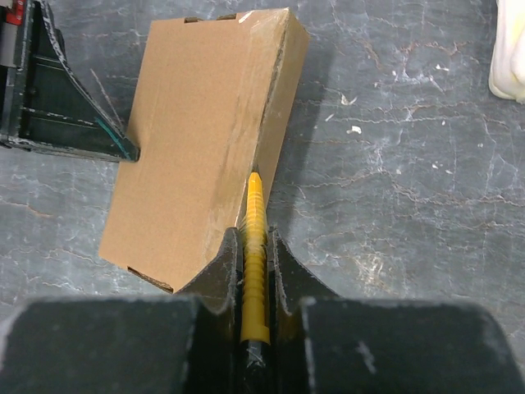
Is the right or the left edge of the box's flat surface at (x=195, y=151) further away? Left
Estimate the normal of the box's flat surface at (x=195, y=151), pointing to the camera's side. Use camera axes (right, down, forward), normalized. (-0.52, -0.06, -0.85)
